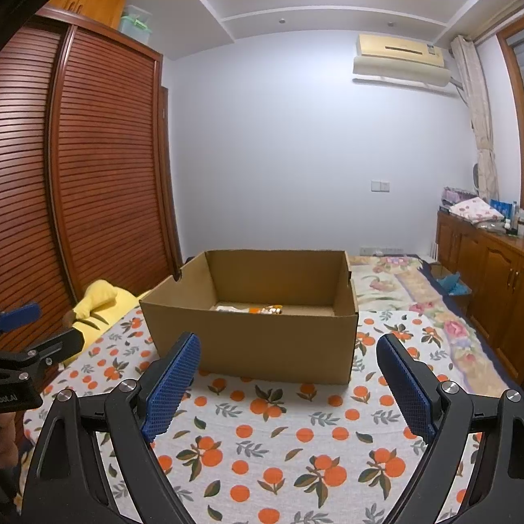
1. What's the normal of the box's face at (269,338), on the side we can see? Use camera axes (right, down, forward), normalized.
x=-0.23, y=0.40, z=-0.89
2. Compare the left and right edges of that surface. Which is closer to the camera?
Right
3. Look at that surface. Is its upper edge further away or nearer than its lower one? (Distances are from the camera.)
Nearer
